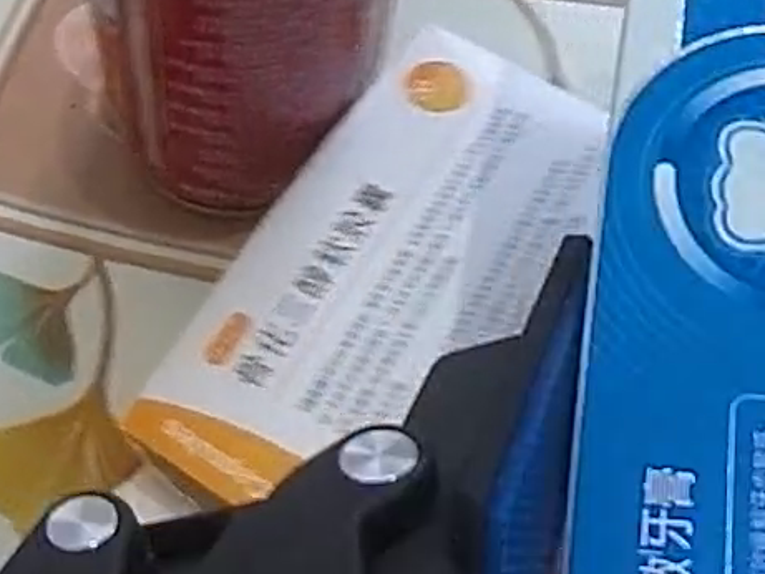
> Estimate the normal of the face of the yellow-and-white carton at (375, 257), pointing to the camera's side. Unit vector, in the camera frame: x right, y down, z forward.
x=-0.06, y=-0.46, z=-0.89
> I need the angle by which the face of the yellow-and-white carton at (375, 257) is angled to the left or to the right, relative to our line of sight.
to the left by 4°
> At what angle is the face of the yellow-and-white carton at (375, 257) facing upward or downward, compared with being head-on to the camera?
upward by 29°
